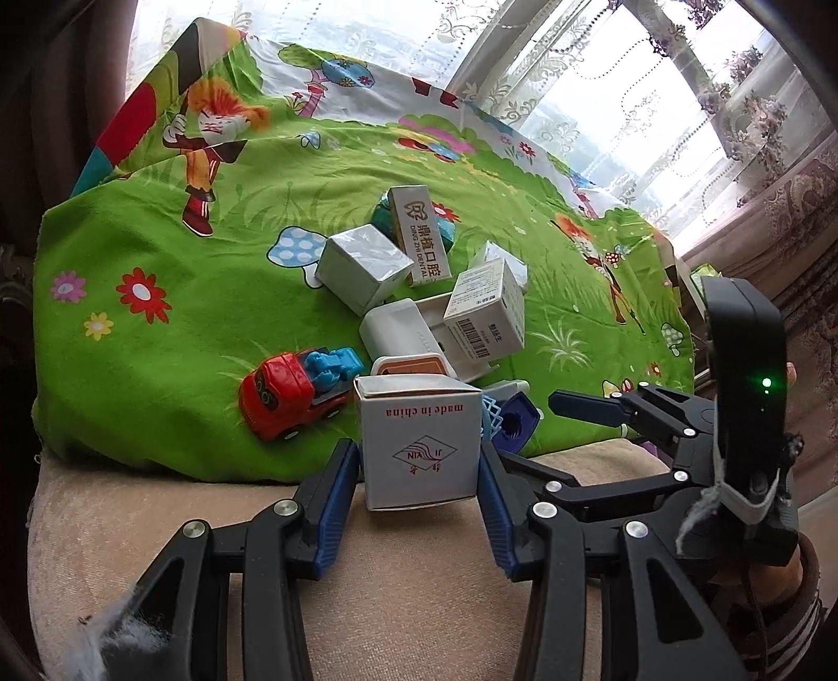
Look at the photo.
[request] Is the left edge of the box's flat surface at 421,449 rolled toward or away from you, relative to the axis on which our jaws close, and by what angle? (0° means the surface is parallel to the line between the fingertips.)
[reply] Toward by 9°.
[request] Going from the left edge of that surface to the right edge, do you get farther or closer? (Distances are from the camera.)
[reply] Farther.
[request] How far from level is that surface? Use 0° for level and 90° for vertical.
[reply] 35°.
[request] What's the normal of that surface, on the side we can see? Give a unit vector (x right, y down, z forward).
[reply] (0.18, -0.02, -0.98)
